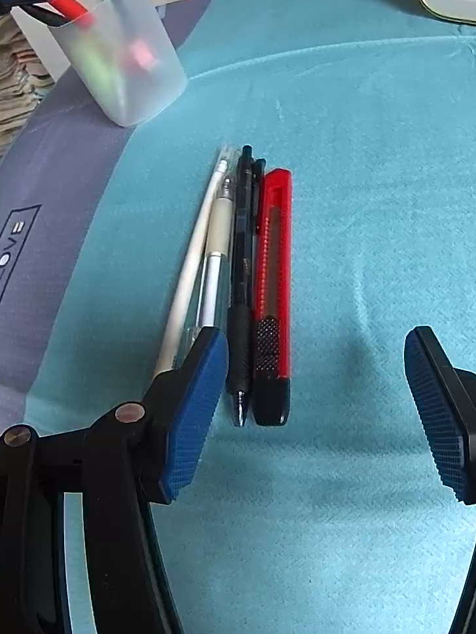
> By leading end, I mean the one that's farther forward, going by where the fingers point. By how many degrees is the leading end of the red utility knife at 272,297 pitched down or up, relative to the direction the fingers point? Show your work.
Ends: upper 277,168; lower 270,425
Axis, lower to upper (right, down, forward): [0.07, -0.91, 0.41]
Fingers: [0.18, -0.45, 0.87]
Result: 38° up
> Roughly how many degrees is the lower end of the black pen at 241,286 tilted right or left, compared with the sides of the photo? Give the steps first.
Ends: lower 239,426; upper 248,145
Result: 2° left
